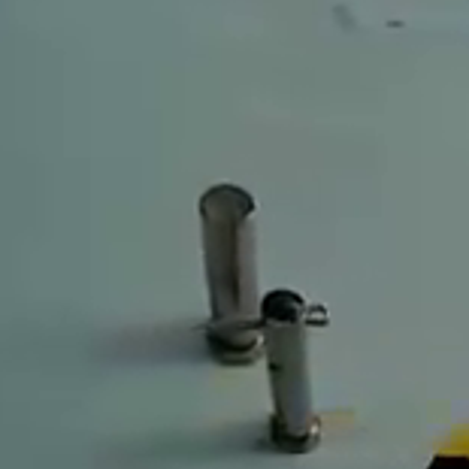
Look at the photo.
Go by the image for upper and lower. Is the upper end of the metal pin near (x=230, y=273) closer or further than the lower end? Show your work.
Ends: upper (x=228, y=185); lower (x=238, y=361)
Axis, lower to upper (right, down, forward): [0.00, -0.77, -0.64]
Result: closer
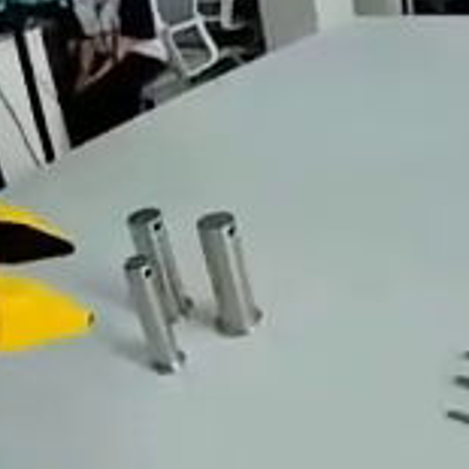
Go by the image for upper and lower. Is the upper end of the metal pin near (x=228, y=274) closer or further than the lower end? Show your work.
Ends: upper (x=212, y=213); lower (x=243, y=335)
Axis, lower to upper (right, down, forward): [-0.21, -0.88, -0.43]
Result: closer
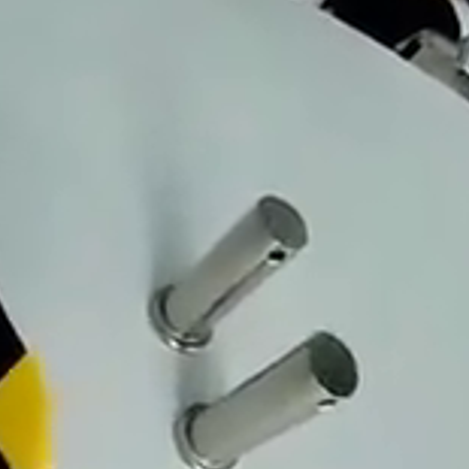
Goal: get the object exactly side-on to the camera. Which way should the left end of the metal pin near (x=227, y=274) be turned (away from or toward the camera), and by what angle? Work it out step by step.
Ends: left (x=160, y=338); right (x=294, y=209)
Axis, right to left (right, down, forward): [-0.56, 0.56, 0.61]
Result: turn it toward the camera by 41 degrees
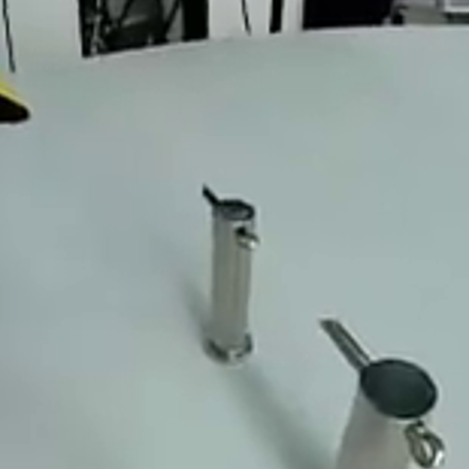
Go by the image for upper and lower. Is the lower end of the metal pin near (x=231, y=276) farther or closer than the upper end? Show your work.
Ends: lower (x=226, y=361); upper (x=234, y=190)
Axis, upper to lower (right, down, forward): [-0.04, 0.81, 0.58]
Result: farther
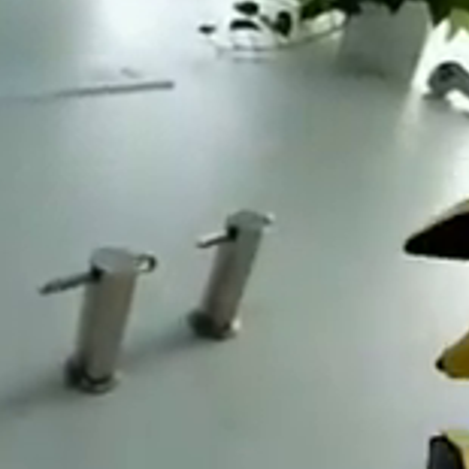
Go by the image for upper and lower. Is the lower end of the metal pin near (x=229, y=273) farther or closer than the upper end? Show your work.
Ends: lower (x=210, y=338); upper (x=247, y=209)
Axis, upper to lower (right, down, forward): [-0.24, 0.88, 0.42]
Result: farther
